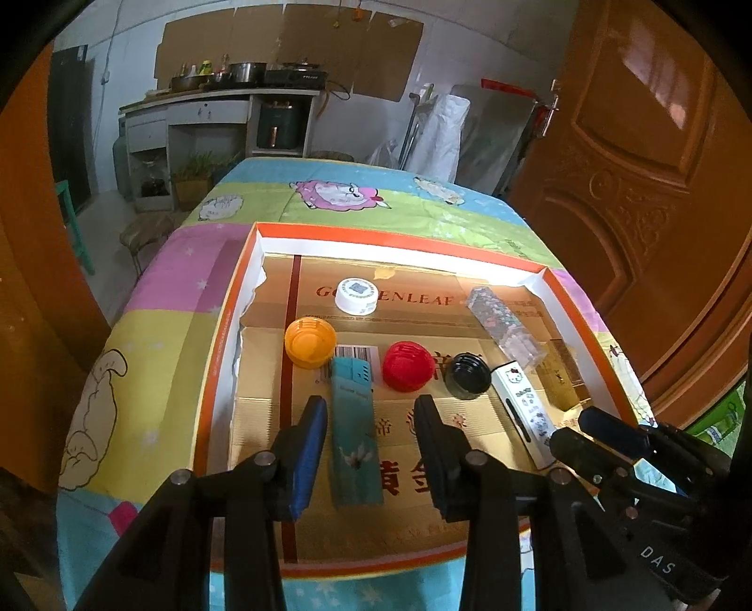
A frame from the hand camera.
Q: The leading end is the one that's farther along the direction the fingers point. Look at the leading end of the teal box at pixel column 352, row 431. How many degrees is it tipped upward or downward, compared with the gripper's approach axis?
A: up by 37 degrees
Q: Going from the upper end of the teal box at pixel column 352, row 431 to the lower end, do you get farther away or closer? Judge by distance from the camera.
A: closer
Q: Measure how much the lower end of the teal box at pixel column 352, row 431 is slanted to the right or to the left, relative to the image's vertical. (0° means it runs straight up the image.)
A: right by 2 degrees
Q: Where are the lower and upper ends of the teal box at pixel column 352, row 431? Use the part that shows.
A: column 355, row 507 and column 351, row 355
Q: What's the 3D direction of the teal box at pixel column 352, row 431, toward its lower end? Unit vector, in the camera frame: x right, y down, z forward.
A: (0.06, 0.75, -0.66)
